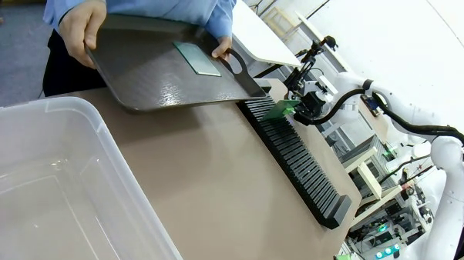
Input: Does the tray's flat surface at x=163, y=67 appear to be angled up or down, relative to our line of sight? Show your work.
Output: Normal (right, down, forward): [0.62, -0.61, -0.50]
Result: up
